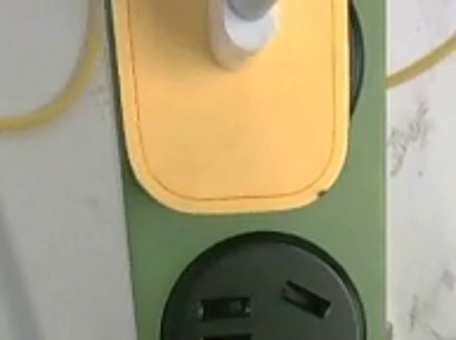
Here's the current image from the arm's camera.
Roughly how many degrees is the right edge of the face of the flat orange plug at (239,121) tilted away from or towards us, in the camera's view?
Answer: Away by 7°
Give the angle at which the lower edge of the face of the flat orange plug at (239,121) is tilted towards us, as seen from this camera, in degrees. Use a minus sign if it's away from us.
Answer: -1
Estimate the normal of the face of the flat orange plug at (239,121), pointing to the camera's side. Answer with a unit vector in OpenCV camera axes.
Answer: [0.10, 0.06, -0.99]
